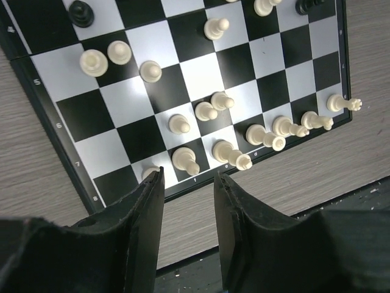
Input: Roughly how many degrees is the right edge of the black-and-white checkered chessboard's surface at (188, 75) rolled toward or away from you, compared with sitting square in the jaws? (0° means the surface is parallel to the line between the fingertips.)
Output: 18° away
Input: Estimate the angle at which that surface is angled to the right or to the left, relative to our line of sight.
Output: 17° right
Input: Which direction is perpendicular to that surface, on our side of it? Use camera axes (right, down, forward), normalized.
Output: [0.31, 0.25, -0.92]
